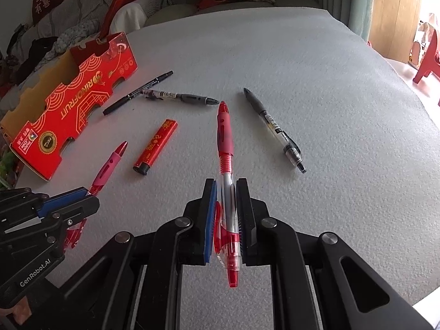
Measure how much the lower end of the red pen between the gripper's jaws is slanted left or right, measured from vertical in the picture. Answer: 2 deg right
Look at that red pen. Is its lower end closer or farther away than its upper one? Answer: Closer
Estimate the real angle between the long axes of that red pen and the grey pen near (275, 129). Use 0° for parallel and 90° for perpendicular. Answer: 20 deg
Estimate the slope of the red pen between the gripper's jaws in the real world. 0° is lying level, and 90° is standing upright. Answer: 3 deg
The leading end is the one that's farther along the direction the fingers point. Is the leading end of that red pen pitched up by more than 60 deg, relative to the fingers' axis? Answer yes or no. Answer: No
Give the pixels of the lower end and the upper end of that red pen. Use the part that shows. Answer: (230, 287) and (223, 101)
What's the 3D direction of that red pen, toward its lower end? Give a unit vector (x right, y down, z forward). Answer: x=0.02, y=0.88, z=-0.47
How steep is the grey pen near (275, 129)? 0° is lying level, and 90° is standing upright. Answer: 0 deg
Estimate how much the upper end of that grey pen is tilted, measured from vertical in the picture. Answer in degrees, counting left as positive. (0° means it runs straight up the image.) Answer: 37
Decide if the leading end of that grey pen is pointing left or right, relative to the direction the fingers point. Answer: Left
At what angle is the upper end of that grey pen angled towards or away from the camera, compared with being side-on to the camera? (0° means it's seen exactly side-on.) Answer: 36 deg away
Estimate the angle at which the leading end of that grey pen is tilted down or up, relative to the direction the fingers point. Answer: 32 deg up
